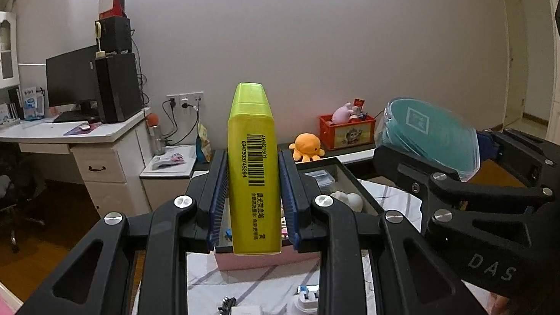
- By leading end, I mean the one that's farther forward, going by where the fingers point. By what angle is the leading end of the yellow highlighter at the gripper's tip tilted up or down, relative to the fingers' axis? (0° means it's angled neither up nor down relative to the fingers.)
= 38° up.
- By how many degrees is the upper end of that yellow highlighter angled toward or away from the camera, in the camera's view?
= 21° away.
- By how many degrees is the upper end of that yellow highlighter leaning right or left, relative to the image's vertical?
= 3° left.
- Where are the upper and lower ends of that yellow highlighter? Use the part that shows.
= (249, 82) and (257, 254)
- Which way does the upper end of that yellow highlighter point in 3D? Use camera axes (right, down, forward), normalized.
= [-0.10, -0.93, 0.35]
